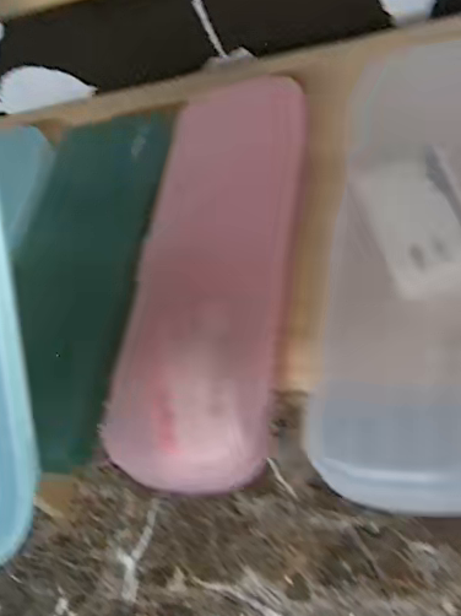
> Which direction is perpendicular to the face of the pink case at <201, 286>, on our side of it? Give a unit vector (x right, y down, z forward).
x=-0.37, y=-0.52, z=-0.77
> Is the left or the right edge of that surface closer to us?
the right edge
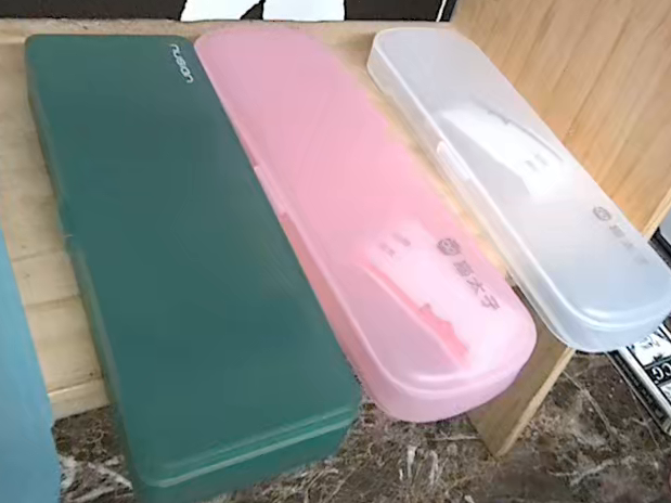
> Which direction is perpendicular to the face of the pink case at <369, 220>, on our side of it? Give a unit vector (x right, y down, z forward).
x=0.21, y=-0.68, z=-0.70
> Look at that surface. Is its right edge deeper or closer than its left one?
deeper
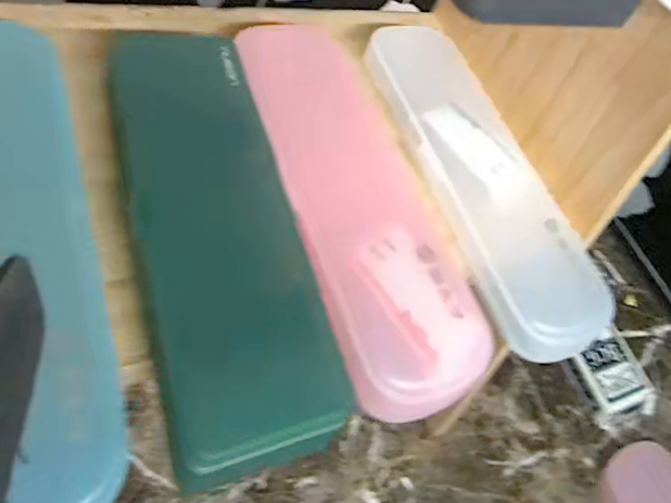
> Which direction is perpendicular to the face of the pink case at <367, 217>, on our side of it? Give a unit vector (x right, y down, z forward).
x=0.36, y=-0.56, z=-0.75
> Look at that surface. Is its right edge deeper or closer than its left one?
deeper
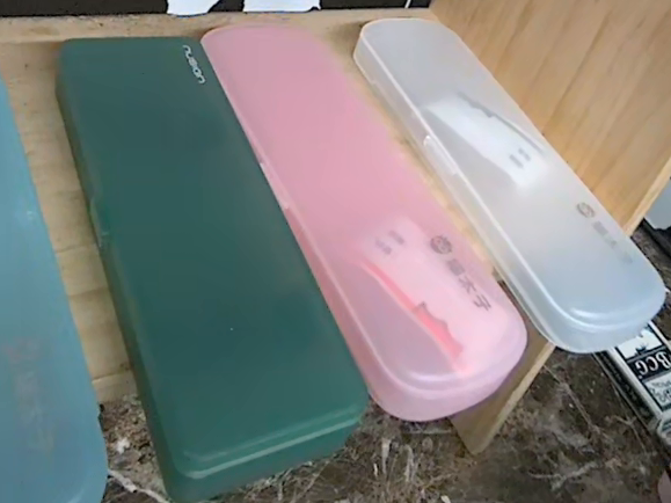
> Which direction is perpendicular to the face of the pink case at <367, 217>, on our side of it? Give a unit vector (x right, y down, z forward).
x=0.28, y=-0.64, z=-0.71
